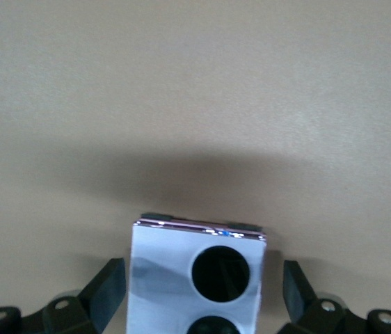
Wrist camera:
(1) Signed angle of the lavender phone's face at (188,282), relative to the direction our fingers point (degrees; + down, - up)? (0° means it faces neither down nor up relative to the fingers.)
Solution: -3
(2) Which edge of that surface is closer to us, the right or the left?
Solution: right
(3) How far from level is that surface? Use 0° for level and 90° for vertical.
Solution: 0°
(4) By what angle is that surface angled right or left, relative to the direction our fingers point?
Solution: 4° left
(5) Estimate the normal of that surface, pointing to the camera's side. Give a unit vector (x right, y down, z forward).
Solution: (-0.17, 0.06, -0.98)
